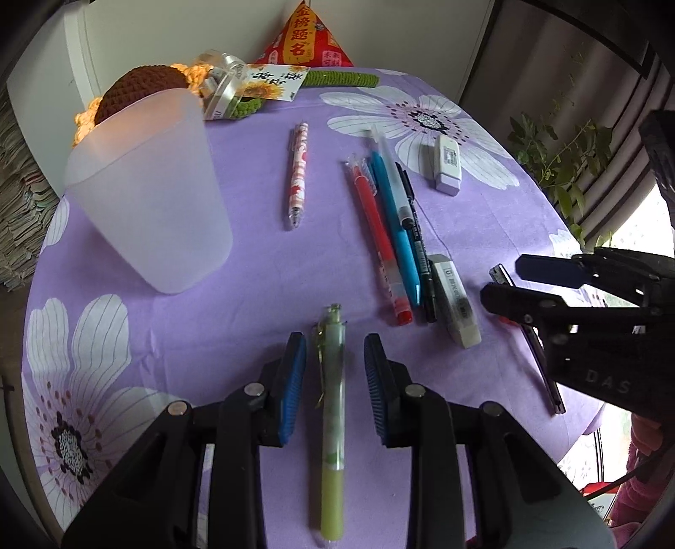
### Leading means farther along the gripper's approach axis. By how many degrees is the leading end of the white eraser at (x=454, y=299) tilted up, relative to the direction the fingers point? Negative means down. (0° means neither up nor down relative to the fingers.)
50

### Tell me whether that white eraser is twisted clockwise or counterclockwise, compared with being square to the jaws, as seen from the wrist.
Counterclockwise.

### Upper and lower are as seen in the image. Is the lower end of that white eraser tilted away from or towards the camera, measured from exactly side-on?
Towards.

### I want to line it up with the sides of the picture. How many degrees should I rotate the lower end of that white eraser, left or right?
Turn it left by 18 deg.

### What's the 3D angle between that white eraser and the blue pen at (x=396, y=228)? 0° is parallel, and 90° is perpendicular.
5 deg.

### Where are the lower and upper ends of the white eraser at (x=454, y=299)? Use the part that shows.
(x=468, y=347) and (x=437, y=252)

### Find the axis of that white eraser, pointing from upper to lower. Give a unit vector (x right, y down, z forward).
[0.18, 0.89, -0.42]

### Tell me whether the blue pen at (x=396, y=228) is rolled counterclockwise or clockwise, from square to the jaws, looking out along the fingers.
Counterclockwise.

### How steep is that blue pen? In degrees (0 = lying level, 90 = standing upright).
0 deg.

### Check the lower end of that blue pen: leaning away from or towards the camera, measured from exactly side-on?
Towards.

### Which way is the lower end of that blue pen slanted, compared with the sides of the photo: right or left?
Right.

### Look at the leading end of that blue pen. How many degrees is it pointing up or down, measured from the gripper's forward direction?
Up by 47 deg.

